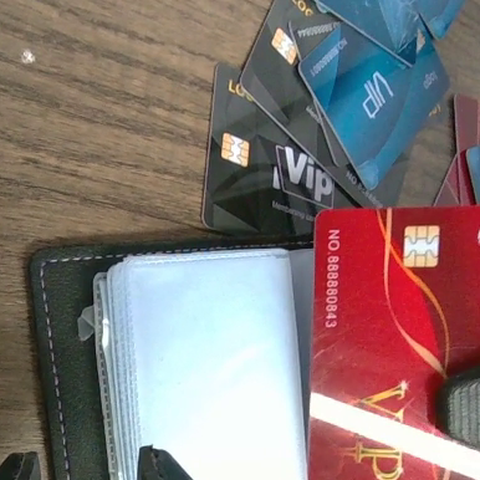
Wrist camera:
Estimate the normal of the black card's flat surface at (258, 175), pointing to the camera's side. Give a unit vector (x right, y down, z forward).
x=0.69, y=-0.16, z=-0.71

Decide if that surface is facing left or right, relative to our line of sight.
Right.

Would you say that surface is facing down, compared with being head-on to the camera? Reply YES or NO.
NO

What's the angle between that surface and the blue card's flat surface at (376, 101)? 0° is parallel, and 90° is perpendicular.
1 degree.

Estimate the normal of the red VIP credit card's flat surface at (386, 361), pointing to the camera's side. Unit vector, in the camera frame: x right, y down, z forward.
x=0.08, y=-0.06, z=-0.99

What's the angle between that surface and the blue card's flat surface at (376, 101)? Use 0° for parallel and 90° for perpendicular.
40 degrees.

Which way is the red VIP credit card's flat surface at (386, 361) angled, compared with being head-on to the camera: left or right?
Right.

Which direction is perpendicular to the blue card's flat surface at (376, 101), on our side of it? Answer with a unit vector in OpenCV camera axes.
x=0.69, y=-0.17, z=-0.70

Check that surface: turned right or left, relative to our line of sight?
Right.

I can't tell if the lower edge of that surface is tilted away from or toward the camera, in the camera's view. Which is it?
Toward.

